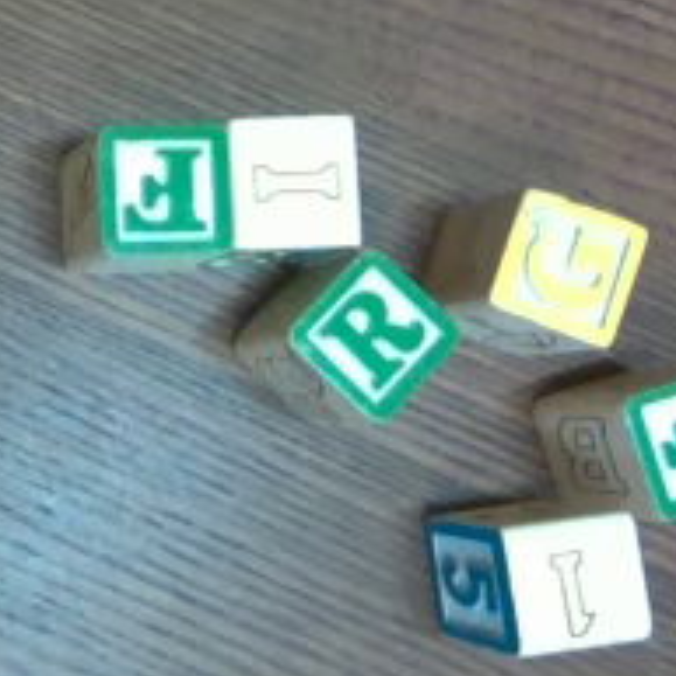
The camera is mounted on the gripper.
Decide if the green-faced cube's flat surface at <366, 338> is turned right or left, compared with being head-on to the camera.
right
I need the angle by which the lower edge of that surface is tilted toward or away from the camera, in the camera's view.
toward by 4 deg
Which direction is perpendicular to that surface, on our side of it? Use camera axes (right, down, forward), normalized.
(0.44, -0.07, -0.89)
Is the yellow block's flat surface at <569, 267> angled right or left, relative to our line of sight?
right
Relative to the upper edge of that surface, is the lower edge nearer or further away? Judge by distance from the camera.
nearer
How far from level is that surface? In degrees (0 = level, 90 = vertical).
1 deg
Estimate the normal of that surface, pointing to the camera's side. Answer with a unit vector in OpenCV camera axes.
(0.46, -0.09, -0.88)
